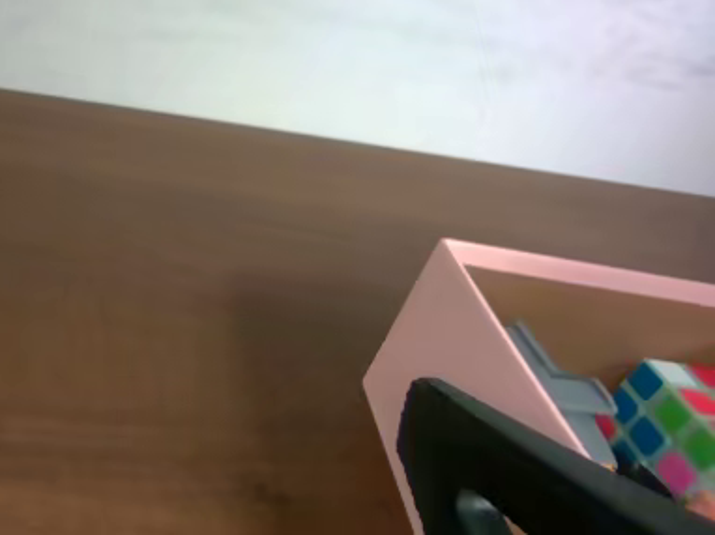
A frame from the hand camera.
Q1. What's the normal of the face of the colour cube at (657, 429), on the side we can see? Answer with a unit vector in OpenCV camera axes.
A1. [-0.91, -0.14, -0.39]

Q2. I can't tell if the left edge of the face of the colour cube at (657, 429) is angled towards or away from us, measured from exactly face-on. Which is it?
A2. Away

